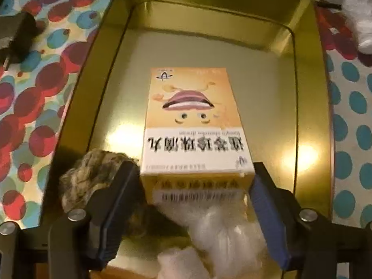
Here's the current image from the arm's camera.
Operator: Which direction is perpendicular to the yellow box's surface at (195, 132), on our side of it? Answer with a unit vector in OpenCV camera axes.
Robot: [0.04, -0.64, -0.77]
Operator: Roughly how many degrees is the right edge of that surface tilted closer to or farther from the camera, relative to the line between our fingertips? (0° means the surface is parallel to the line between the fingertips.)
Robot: farther by 2 degrees
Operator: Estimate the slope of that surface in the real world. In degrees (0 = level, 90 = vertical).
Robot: 26 degrees
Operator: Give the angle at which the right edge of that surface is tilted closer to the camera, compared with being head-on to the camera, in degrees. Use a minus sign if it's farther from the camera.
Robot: -5
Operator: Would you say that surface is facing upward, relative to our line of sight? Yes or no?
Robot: yes
